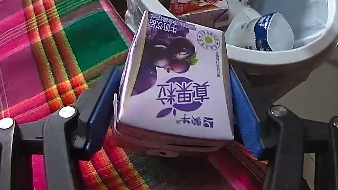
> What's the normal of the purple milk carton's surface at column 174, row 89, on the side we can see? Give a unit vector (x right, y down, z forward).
(0.18, -0.44, -0.88)
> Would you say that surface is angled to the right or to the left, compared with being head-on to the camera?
Right
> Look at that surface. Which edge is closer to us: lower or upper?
Lower
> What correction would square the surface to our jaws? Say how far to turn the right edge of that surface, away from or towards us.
Turn it towards us by 11°
